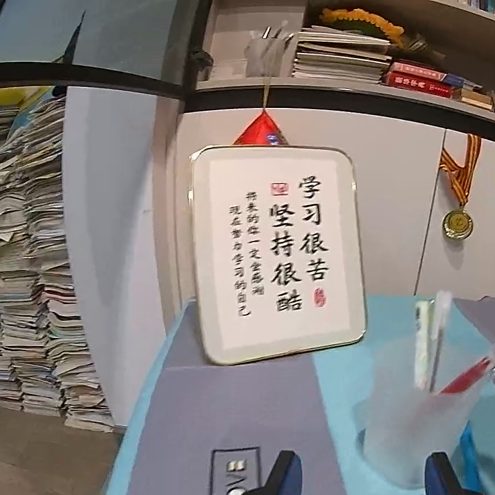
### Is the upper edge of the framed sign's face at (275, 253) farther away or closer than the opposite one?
Farther away

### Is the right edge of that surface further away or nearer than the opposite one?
Further away

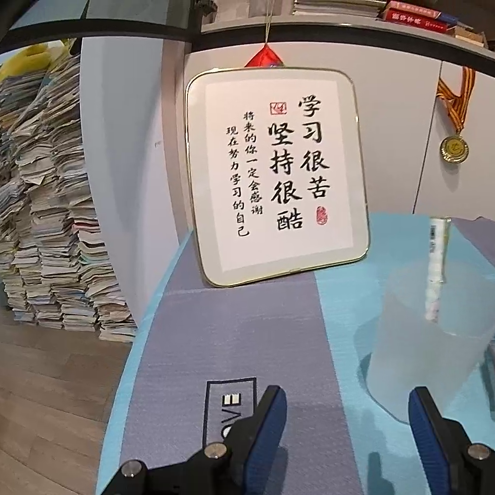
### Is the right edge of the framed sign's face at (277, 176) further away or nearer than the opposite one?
Further away

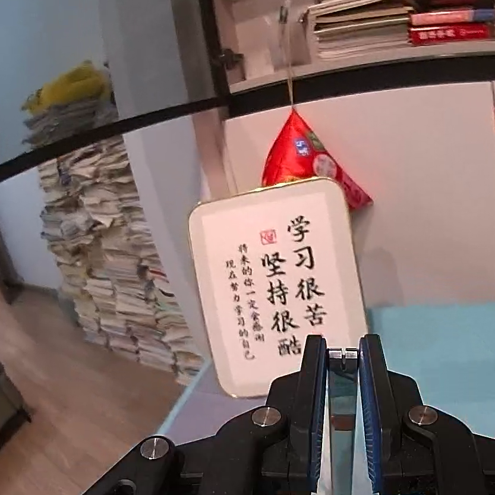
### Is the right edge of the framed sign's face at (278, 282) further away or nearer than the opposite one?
Nearer

